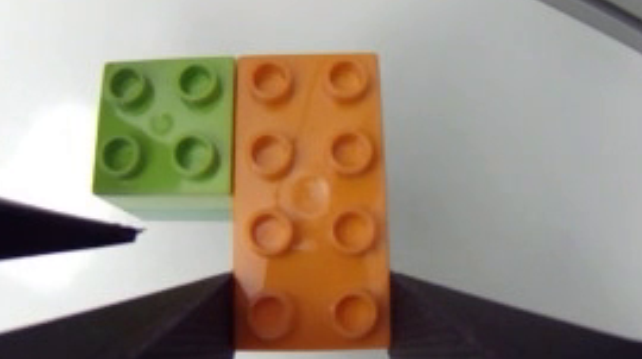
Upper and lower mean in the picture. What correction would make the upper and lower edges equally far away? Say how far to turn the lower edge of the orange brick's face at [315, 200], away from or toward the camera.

Turn it away from the camera by 10°

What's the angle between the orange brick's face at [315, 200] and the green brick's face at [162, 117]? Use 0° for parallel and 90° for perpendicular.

1°

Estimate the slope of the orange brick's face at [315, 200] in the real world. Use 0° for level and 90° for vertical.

4°

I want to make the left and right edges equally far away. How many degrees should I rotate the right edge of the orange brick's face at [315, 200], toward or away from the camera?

Turn it away from the camera by 2°

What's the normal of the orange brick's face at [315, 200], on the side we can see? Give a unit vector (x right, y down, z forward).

[-0.03, -0.21, -0.98]

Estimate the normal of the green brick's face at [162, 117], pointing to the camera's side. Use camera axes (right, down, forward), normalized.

[-0.02, -0.22, -0.98]

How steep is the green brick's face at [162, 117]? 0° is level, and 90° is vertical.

4°

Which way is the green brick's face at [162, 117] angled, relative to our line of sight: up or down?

Up

